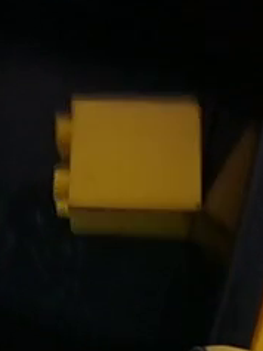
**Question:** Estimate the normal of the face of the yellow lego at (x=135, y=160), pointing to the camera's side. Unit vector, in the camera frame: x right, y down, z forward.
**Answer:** x=0.09, y=-0.13, z=-0.99

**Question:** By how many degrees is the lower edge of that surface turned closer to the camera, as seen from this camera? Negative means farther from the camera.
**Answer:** 9

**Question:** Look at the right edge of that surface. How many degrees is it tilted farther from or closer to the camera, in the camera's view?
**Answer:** farther by 6 degrees

